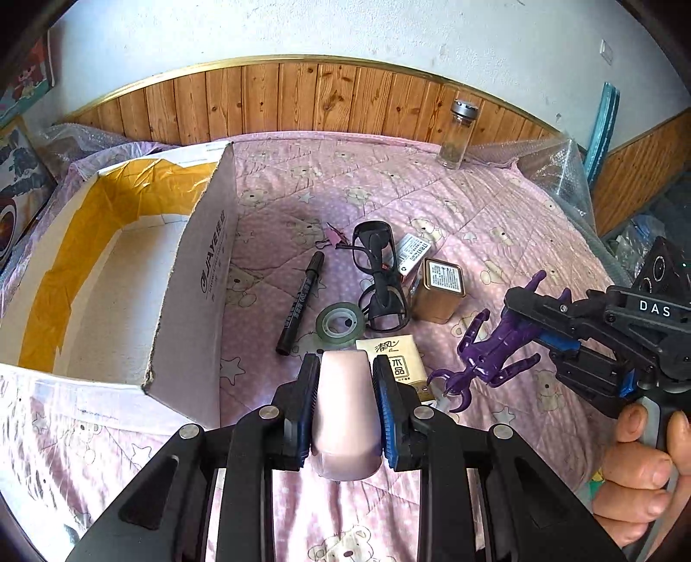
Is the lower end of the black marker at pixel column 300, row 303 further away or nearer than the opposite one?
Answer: Nearer
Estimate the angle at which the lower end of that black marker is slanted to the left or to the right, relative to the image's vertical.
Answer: 22 degrees left
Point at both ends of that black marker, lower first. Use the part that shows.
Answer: column 280, row 355 and column 321, row 252
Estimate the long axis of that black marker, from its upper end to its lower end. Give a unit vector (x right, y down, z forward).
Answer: [-0.21, 0.72, -0.66]
